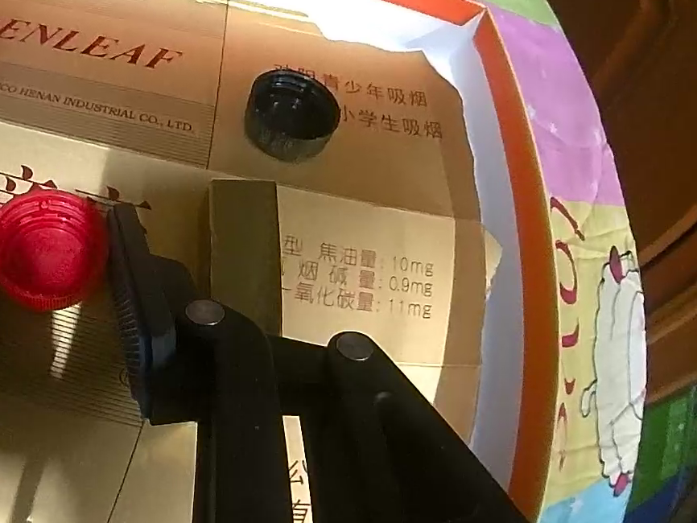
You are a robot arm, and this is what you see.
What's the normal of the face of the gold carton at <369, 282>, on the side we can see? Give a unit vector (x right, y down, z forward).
x=0.46, y=-0.30, z=-0.83
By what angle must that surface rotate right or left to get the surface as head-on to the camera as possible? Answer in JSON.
{"turn": "left", "degrees": 31}
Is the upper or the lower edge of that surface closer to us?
lower
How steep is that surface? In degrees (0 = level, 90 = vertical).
4 degrees
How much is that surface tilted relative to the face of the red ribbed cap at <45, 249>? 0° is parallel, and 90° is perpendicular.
20 degrees
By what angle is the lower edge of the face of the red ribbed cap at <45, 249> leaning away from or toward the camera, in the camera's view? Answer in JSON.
{"direction": "away", "degrees": 2}
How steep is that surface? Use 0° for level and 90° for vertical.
24 degrees
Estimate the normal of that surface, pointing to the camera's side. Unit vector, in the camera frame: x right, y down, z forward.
x=0.47, y=0.05, z=-0.88
